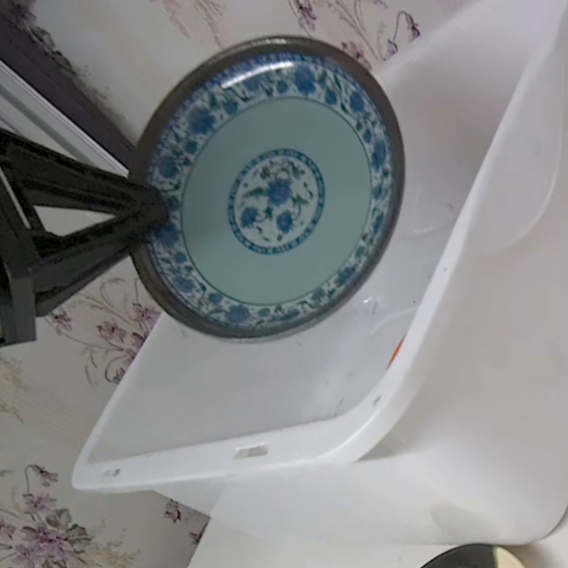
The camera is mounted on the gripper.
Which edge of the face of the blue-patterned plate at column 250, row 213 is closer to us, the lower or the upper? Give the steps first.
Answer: Normal (right, down, forward): x=-0.39, y=-0.30, z=-0.87
Result: Lower.
